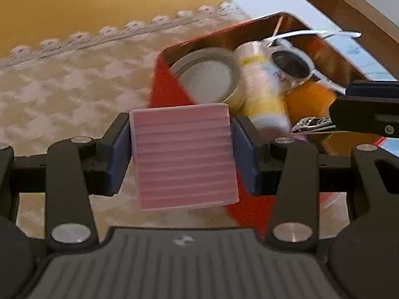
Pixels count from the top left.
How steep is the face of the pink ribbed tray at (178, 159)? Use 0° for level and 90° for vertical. 35°
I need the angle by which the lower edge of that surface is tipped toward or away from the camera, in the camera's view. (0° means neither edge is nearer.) away by 2°
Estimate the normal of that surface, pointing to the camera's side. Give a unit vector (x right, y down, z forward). x=0.03, y=0.01, z=-1.00
